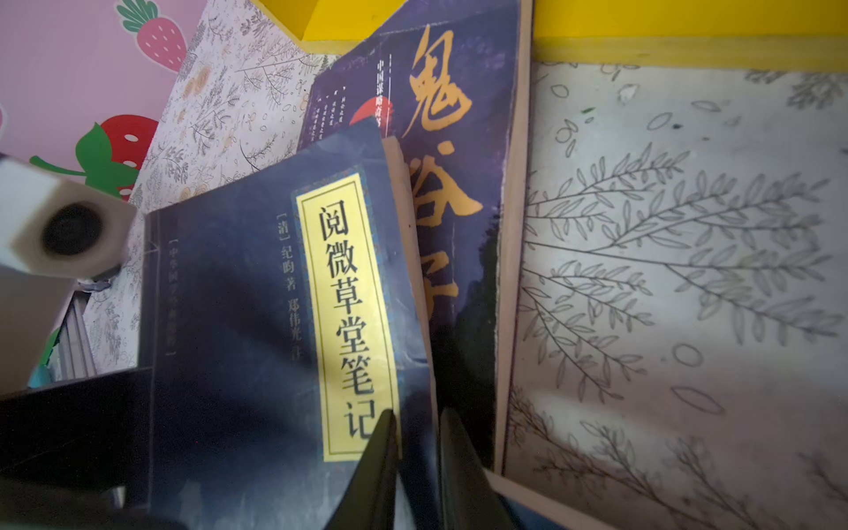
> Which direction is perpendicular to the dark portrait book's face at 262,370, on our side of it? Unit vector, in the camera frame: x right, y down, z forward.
(-0.32, -0.09, -0.94)
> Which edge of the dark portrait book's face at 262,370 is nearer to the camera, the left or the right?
the right edge
